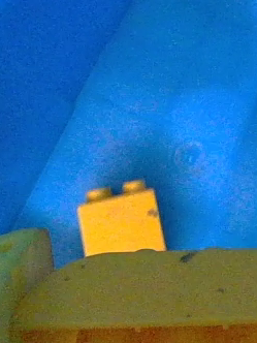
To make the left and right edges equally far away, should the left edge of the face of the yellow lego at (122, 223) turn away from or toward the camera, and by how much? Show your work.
Normal (right, down, forward): (-0.05, 0.02, -1.00)
Result: turn it 3° toward the camera
